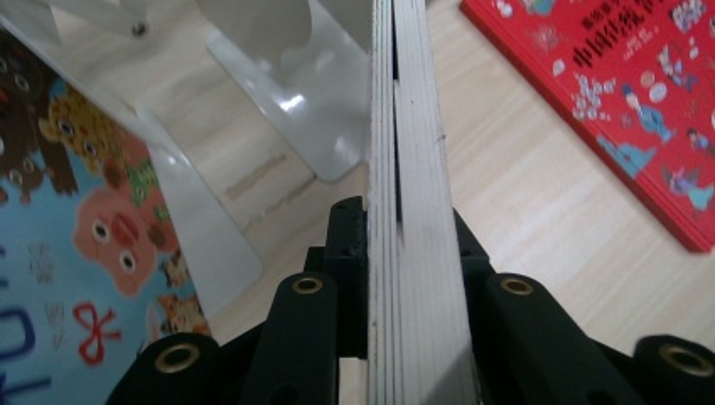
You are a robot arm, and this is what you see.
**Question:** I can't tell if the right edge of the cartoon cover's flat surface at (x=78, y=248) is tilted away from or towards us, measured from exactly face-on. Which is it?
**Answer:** away

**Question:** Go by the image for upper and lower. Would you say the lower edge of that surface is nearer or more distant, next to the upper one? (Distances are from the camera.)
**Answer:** nearer

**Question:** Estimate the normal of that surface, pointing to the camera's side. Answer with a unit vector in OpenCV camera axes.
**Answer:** x=0.92, y=-0.38, z=0.00

